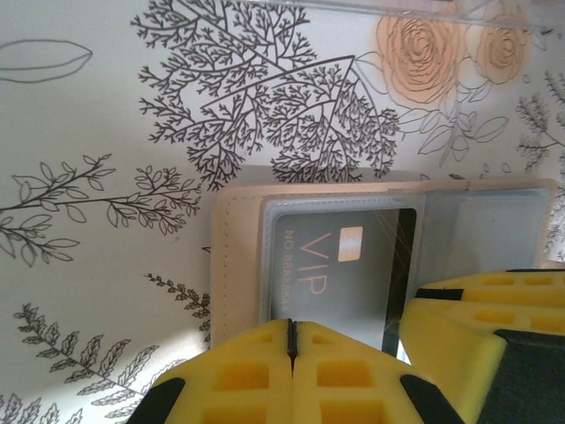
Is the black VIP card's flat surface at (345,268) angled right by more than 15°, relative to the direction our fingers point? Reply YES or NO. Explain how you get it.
Normal (right, down, forward): [0.43, 0.20, -0.88]
Fingers: [0.01, -0.43, 0.90]
Result: YES

